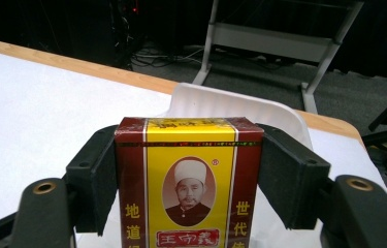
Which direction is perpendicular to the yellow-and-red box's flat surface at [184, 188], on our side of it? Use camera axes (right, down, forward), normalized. x=0.14, y=0.23, z=-0.96
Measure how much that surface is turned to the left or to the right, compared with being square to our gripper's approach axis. right by 2°
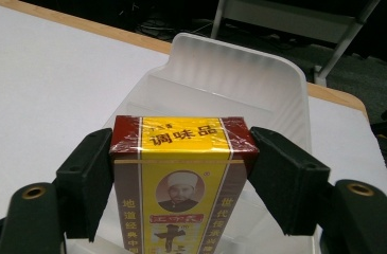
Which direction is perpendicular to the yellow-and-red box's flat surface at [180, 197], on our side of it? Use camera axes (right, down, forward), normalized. x=0.15, y=0.54, z=-0.82
